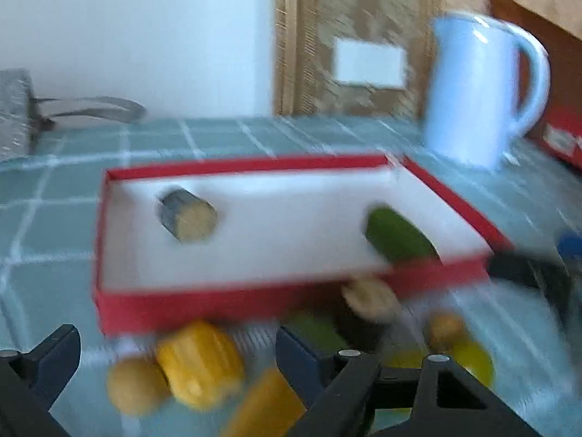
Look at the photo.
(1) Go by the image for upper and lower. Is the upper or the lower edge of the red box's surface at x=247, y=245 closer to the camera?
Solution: Lower.
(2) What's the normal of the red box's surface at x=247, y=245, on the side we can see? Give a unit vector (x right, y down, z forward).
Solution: (0.12, -0.87, -0.48)
